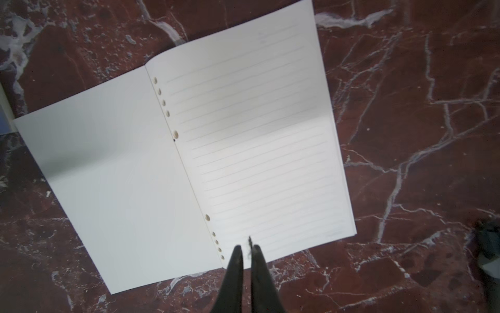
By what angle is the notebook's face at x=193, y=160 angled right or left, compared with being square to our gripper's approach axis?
2° left

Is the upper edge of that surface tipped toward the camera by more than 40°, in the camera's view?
No

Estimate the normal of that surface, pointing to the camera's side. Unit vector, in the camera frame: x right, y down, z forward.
[-0.02, 0.25, -0.97]

